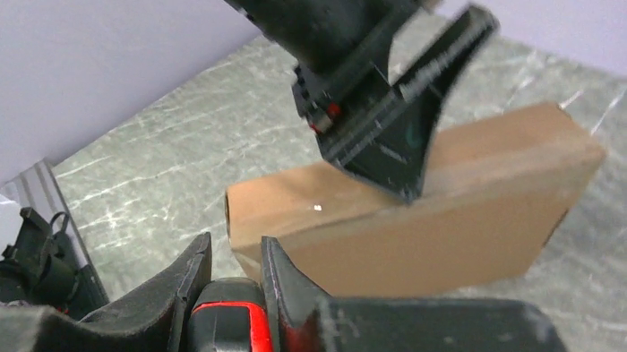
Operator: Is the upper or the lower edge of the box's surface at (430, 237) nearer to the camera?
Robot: upper
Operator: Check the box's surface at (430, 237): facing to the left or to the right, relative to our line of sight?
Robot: right
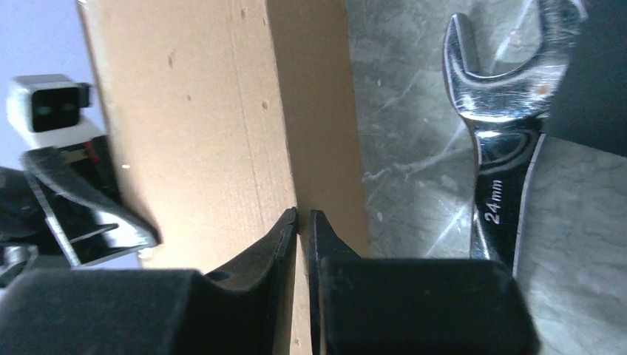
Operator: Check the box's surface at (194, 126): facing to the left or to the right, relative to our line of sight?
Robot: left
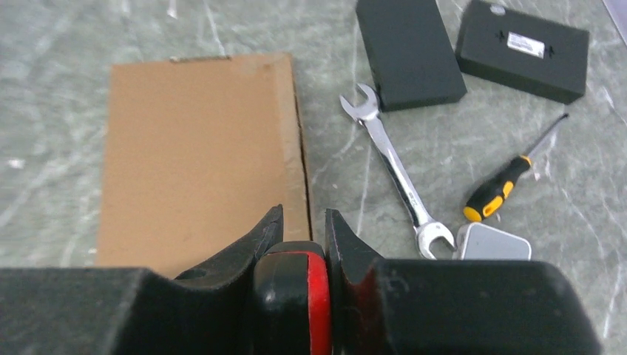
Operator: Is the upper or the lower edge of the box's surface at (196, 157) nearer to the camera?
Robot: lower
